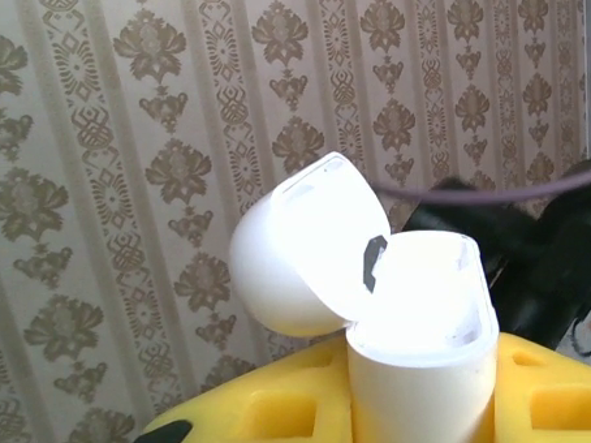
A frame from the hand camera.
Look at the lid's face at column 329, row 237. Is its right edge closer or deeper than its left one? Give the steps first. Normal (right, down, forward): x=0.77, y=-0.51, z=-0.38
Result: deeper
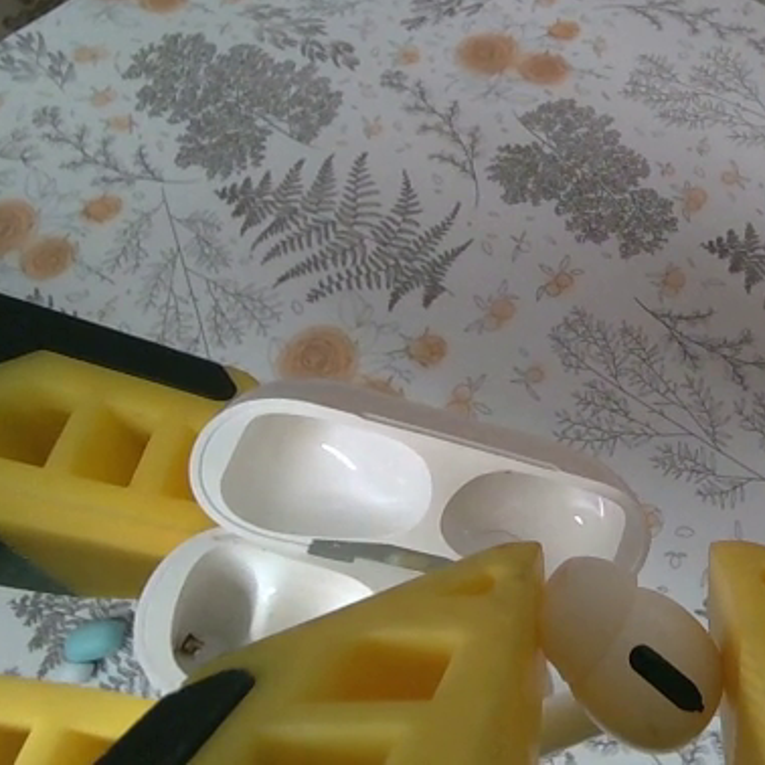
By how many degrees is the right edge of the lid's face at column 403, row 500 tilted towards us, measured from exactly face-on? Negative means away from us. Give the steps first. Normal (right, down, forward): x=-0.12, y=0.40, z=-0.91
Result: 6
